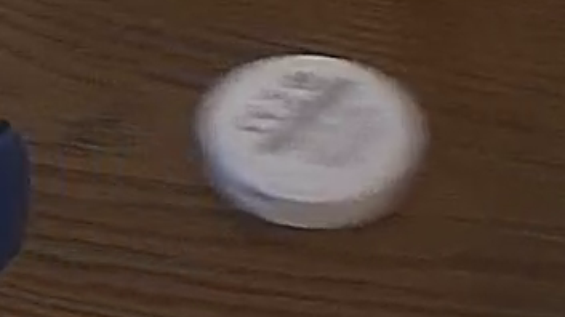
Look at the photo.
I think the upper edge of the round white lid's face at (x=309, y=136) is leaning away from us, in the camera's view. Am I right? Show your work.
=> Normal (right, down, forward): [0.03, -0.65, -0.76]
Result: Yep.
